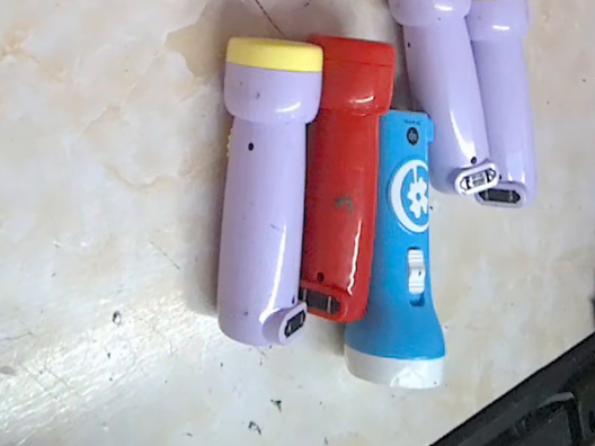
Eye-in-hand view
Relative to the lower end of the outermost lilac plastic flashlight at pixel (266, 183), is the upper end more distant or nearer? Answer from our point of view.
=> nearer
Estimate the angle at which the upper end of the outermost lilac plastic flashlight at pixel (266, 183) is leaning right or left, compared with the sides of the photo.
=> 5 degrees right
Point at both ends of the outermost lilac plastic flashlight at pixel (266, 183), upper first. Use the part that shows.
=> (278, 40) and (251, 346)
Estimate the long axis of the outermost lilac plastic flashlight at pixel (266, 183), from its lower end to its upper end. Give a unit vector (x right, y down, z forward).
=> (0.11, -0.96, -0.27)
